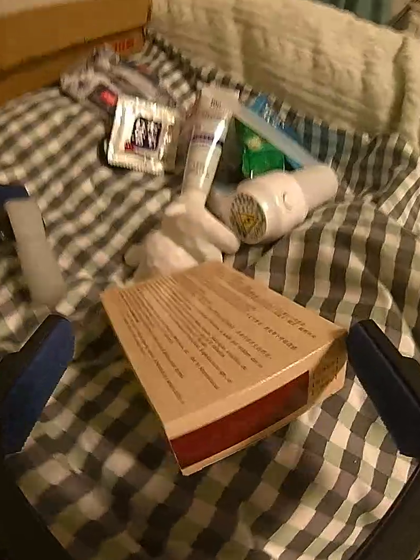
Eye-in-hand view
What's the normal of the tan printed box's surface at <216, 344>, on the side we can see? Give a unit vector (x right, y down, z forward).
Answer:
[-0.11, -0.90, -0.42]
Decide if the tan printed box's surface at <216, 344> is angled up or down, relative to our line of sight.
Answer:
up
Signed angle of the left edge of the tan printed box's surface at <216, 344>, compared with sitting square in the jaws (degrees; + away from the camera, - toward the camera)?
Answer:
7
